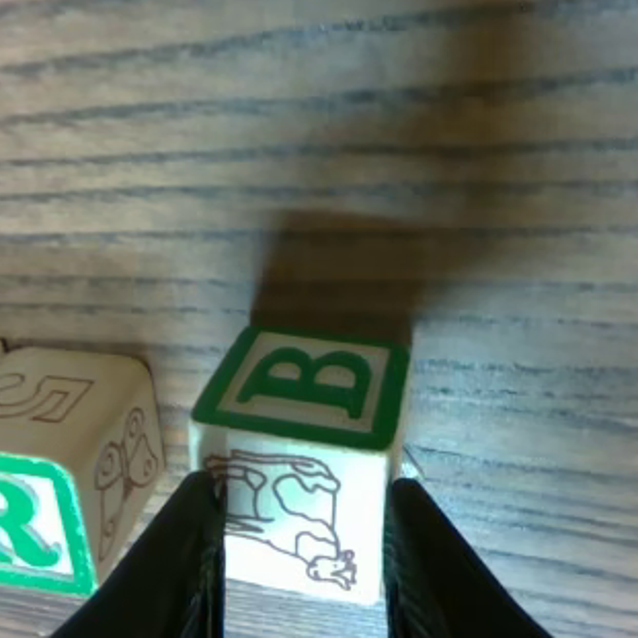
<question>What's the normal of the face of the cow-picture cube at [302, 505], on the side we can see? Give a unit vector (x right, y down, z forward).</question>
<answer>x=-0.20, y=0.38, z=-0.90</answer>
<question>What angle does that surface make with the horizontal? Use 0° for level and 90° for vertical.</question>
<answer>6°.</answer>
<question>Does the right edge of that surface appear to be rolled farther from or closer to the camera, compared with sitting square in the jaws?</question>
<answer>Closer.</answer>
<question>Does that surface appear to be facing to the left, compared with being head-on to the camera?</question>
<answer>Yes.</answer>
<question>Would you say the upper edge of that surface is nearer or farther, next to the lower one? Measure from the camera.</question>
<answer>Nearer.</answer>
